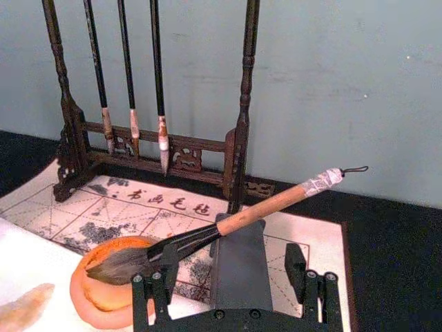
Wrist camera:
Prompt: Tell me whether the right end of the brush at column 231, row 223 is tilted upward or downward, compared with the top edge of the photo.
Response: upward

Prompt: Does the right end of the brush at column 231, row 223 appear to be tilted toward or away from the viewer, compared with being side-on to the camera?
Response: toward the viewer

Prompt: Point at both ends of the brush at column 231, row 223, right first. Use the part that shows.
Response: column 366, row 164 and column 90, row 283

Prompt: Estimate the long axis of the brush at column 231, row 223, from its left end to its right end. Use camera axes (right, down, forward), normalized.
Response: x=0.87, y=-0.43, z=-0.25

